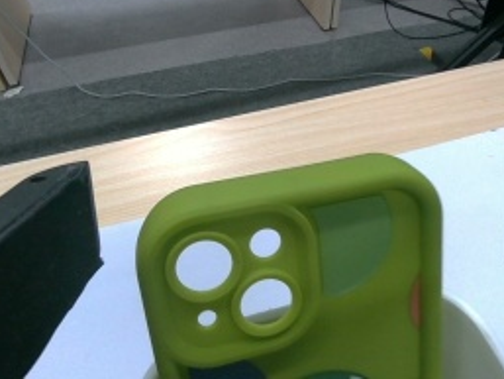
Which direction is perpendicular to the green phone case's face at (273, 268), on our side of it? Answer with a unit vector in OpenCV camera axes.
[0.15, 0.37, -0.92]
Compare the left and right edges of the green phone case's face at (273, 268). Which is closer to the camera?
Left.
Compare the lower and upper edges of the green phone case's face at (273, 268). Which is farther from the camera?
Lower.
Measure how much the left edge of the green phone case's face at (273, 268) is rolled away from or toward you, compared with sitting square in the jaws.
11° toward.
